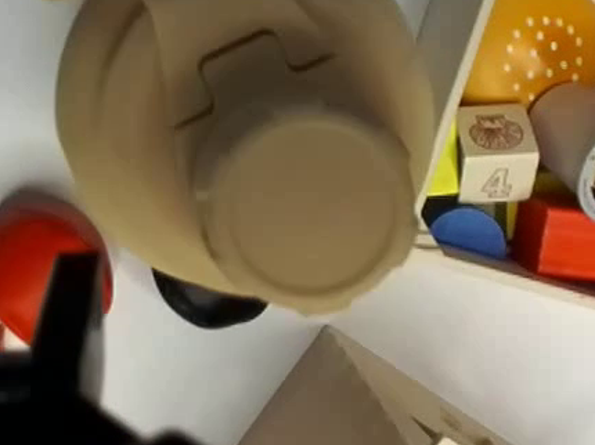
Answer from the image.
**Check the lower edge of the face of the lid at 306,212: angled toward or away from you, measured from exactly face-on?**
Away.

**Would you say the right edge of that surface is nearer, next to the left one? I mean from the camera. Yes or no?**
No.

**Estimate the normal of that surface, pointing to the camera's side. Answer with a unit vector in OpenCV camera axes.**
(0.18, 0.27, -0.95)

